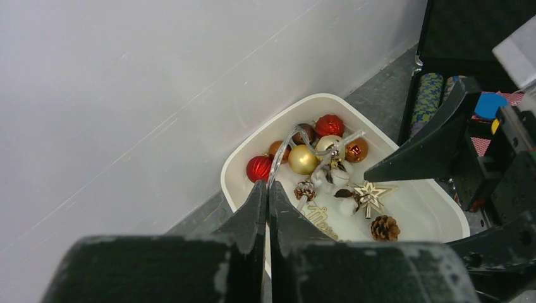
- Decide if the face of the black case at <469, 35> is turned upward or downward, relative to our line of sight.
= Down.
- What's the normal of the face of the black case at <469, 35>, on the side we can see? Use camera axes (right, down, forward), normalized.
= [-0.42, 0.69, -0.59]
